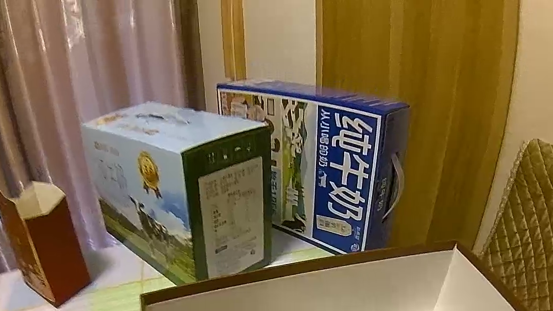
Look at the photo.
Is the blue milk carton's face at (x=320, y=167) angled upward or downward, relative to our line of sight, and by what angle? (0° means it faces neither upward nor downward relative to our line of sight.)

18° down

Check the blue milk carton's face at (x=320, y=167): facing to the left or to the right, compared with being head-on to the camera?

left

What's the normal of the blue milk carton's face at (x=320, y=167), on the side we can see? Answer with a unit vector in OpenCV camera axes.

x=-0.63, y=0.25, z=-0.74

